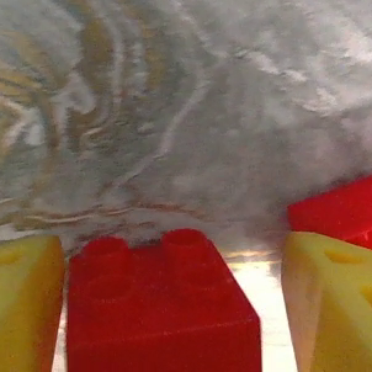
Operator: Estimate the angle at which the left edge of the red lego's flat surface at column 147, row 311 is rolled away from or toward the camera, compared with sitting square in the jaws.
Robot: 4° away from the camera.
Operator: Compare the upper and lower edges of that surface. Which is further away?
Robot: The upper edge.
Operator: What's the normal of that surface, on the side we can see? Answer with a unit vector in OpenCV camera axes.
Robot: x=-0.07, y=-0.91, z=-0.41
